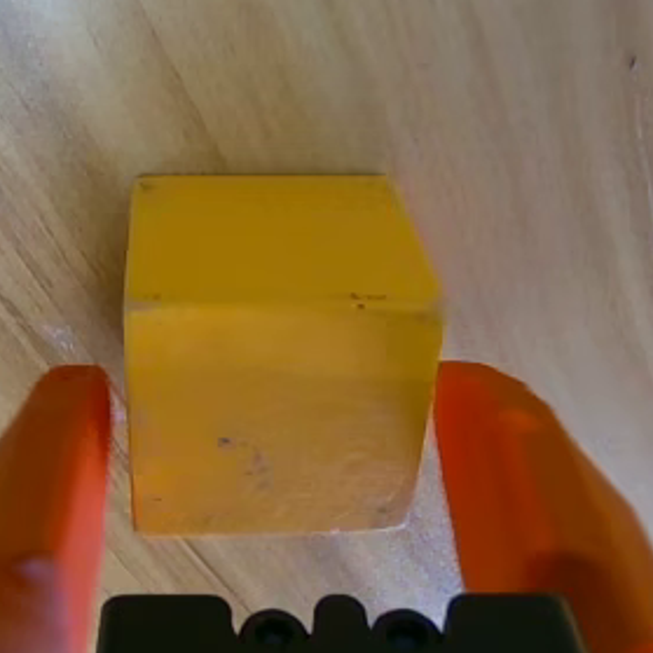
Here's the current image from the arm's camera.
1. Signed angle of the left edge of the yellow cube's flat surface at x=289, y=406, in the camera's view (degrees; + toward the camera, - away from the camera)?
6
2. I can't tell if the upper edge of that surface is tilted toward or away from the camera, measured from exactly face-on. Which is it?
Toward the camera.
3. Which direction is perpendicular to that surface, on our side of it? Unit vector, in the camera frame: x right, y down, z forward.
[0.11, 0.55, -0.83]
